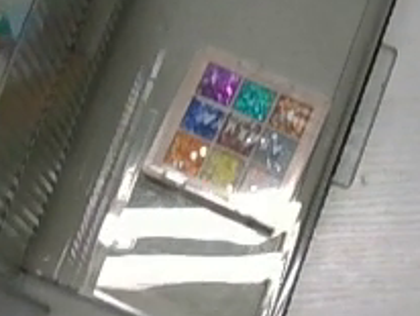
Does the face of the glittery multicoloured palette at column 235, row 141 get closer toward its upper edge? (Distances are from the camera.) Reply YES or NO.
NO
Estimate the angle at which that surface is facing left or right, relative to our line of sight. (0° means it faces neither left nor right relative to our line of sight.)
5 degrees right
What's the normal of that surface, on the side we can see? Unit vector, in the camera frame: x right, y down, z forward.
(0.05, -0.24, -0.97)
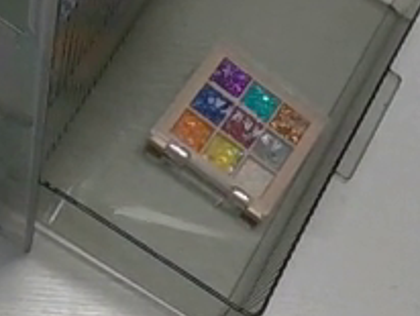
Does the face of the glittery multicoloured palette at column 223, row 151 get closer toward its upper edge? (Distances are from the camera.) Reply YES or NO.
NO
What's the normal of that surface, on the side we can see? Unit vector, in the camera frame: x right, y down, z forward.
(0.31, -0.38, -0.87)
